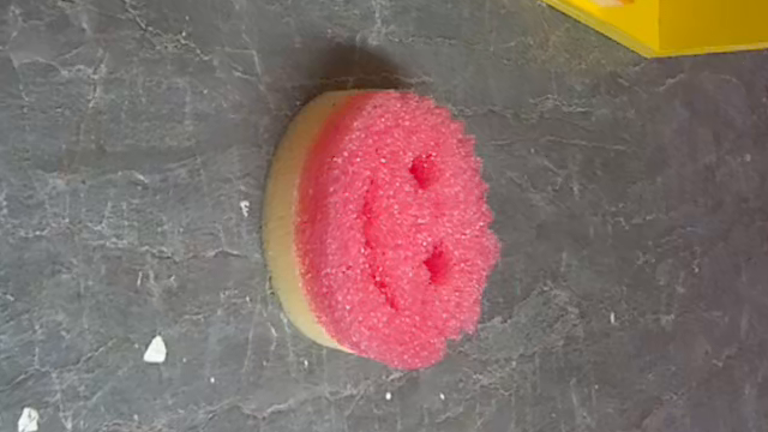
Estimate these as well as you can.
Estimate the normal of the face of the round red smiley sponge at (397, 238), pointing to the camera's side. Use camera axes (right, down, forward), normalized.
x=0.75, y=0.04, z=-0.66
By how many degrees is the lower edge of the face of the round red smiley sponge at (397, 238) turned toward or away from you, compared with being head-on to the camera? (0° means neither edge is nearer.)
5 degrees away from me.
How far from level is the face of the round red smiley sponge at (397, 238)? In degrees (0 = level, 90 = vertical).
1 degree.
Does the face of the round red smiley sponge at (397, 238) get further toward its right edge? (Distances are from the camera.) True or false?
True.
